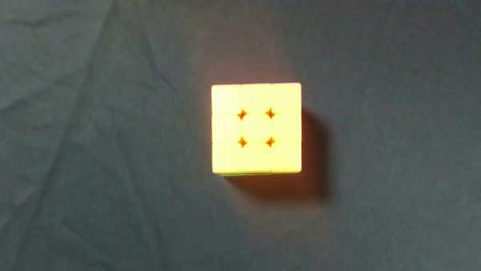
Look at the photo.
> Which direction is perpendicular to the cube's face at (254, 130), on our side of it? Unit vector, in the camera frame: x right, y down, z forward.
[0.00, -0.12, -0.99]
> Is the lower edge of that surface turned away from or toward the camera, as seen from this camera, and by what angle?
toward by 8°
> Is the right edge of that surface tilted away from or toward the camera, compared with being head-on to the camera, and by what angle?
away by 1°
